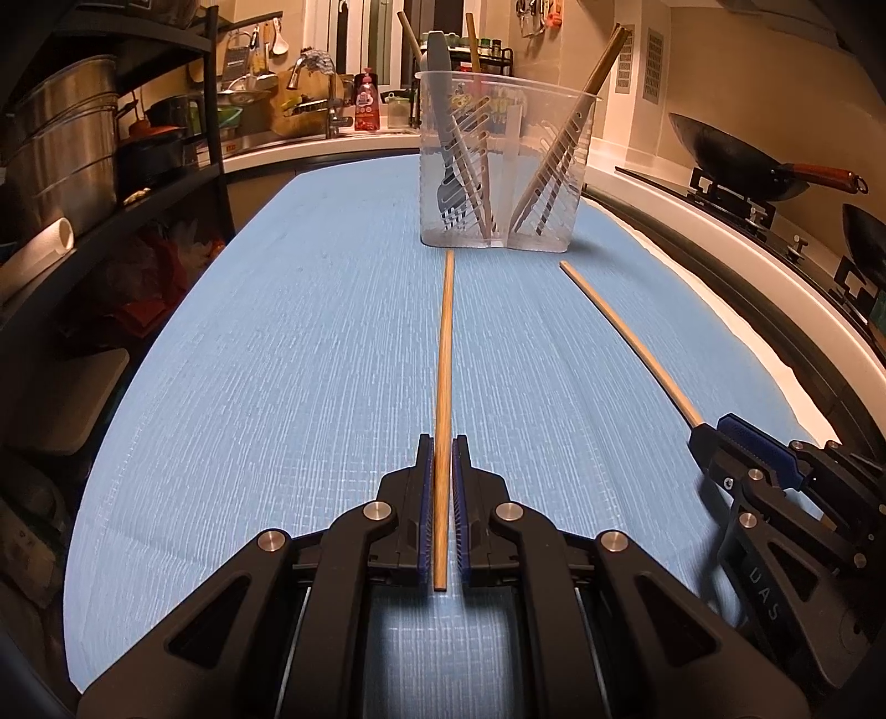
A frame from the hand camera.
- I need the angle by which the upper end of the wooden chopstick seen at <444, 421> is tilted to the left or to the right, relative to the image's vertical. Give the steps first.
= Ends: upper <448, 249>; lower <439, 591>
Result: to the right by 1 deg
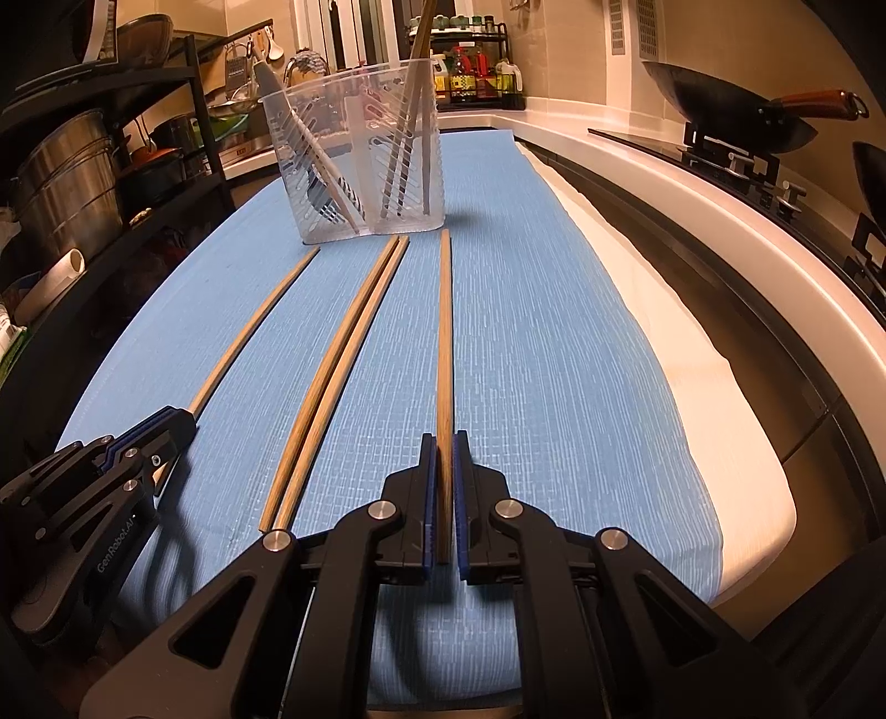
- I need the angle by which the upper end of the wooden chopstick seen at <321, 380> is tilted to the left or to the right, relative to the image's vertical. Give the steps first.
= Ends: upper <396, 235>; lower <262, 531>
Result: to the right by 24 deg
